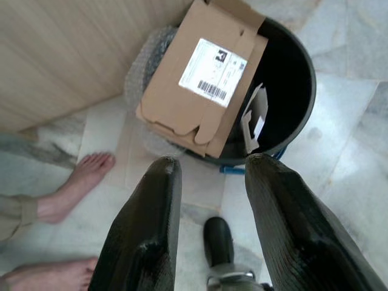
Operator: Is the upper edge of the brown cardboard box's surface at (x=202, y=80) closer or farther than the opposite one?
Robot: farther
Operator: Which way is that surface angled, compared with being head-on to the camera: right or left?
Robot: right
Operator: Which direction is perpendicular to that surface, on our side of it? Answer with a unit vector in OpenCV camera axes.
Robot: (0.11, -0.21, -0.97)
